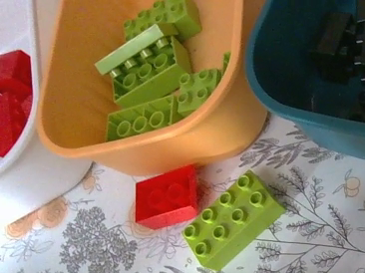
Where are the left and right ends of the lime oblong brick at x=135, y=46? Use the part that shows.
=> x=98, y=70 and x=172, y=22
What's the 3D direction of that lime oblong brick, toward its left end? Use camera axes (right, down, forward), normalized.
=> [-0.78, 0.48, 0.39]
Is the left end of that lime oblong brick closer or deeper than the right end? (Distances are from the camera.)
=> deeper
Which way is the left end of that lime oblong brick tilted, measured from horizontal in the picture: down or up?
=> down
